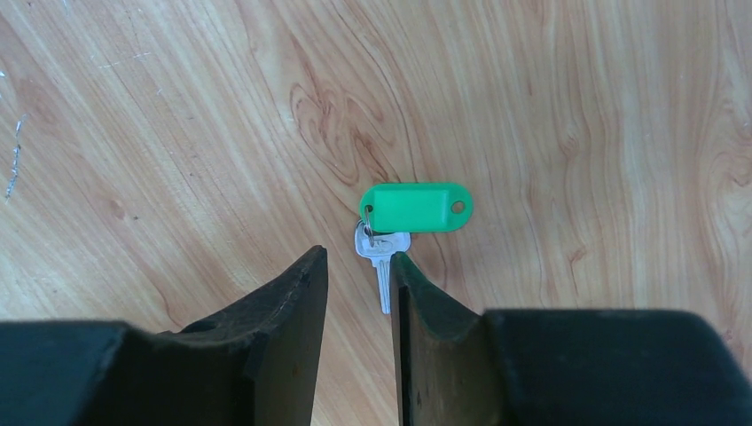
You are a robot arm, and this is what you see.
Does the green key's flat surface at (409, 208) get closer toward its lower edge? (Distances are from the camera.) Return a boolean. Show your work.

Normal (right, down, forward): x=0.01, y=0.37, z=-0.93
Result: False

